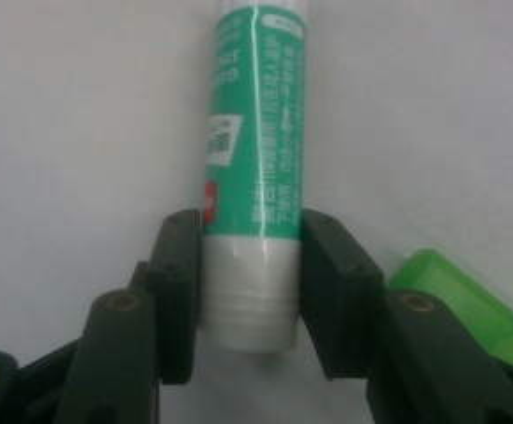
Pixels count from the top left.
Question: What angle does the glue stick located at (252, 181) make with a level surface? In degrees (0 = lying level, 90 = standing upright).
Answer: 0 deg

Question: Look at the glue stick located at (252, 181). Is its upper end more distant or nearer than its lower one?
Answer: more distant

